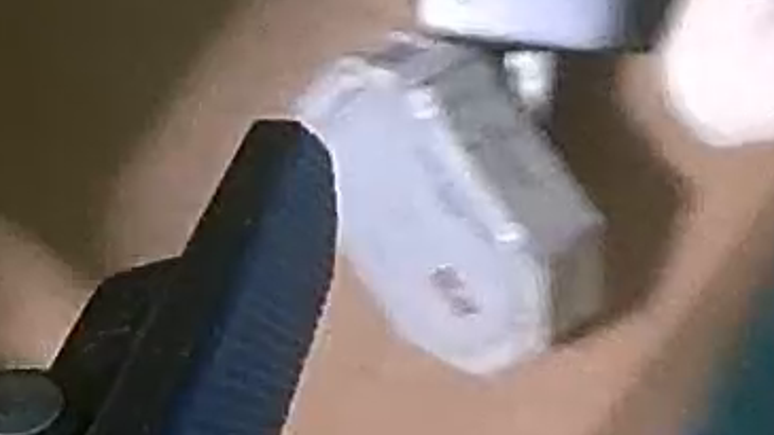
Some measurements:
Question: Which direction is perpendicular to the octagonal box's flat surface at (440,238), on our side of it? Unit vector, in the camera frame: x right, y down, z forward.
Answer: [-0.66, 0.45, -0.60]

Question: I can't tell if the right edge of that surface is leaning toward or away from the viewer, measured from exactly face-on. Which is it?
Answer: toward the viewer

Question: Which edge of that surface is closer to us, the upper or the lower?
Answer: the upper edge

